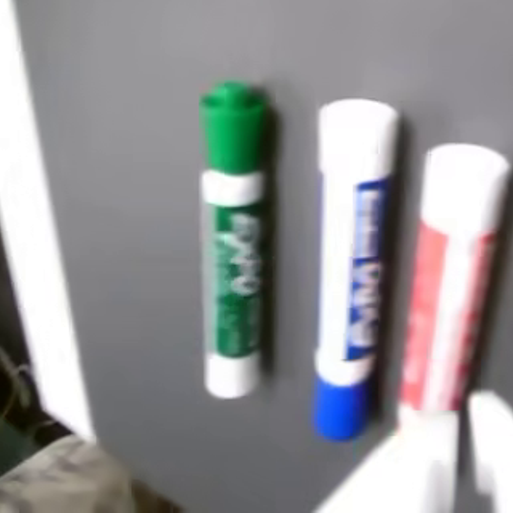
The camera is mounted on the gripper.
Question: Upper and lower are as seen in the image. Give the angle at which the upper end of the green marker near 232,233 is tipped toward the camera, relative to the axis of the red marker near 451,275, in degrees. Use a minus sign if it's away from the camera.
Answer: -2

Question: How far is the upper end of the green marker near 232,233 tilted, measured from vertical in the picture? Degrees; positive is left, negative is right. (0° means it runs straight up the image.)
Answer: 0

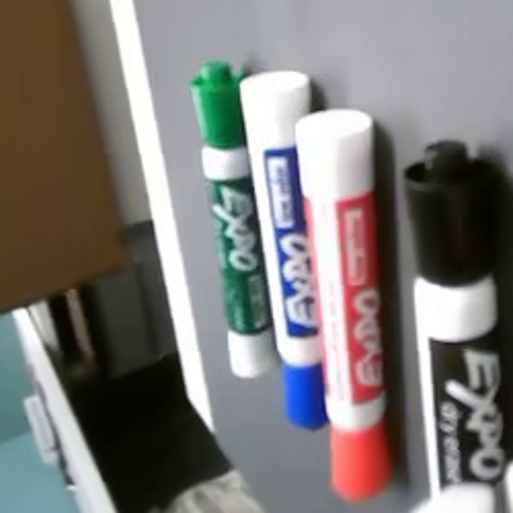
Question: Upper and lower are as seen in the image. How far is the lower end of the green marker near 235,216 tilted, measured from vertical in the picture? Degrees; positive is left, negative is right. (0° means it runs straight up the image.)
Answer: -7

